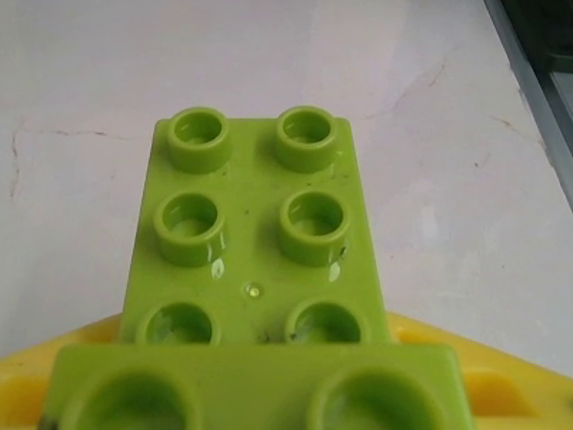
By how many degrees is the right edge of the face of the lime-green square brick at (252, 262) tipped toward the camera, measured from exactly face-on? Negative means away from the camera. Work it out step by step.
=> Normal (right, down, forward): [0.05, -0.60, -0.80]
Result: 0
